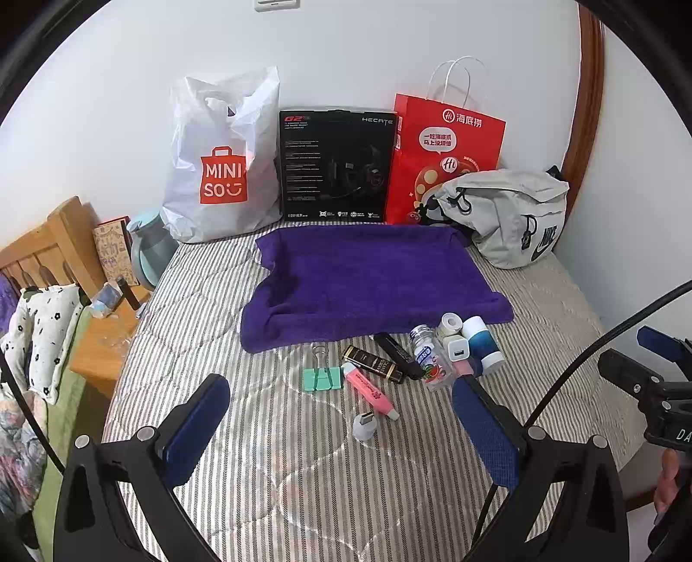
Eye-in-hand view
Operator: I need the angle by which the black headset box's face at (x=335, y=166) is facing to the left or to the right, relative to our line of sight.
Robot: To the right by 3°.
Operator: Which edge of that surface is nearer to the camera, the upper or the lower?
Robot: The upper edge.
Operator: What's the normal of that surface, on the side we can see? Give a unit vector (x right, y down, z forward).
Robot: [0.07, 0.67, -0.74]
